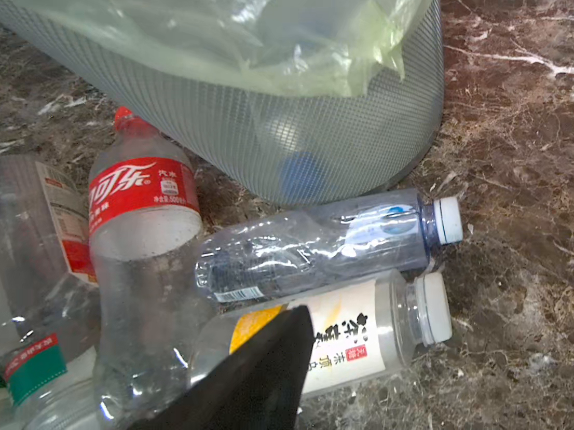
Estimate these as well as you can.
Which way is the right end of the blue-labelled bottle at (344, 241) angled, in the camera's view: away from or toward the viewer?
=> Toward
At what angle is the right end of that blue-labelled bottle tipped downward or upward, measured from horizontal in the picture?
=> 12 deg up
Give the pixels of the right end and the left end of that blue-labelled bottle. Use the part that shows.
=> (460, 216) and (195, 274)
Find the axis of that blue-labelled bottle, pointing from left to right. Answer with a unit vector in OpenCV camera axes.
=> [0.91, -0.14, -0.39]
